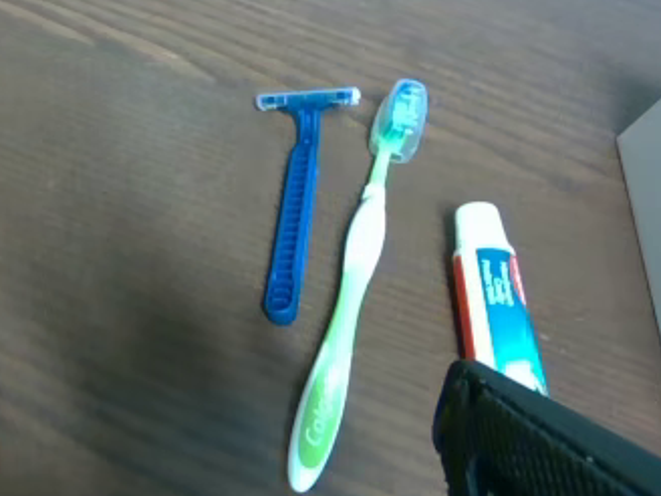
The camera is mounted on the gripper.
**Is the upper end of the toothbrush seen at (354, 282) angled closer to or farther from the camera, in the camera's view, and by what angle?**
farther by 40 deg

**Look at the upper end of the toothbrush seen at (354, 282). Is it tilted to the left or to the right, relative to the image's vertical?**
right

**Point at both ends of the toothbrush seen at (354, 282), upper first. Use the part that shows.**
(405, 79) and (299, 492)

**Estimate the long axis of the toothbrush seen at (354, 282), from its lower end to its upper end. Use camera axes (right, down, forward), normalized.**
x=0.22, y=-0.75, z=0.62

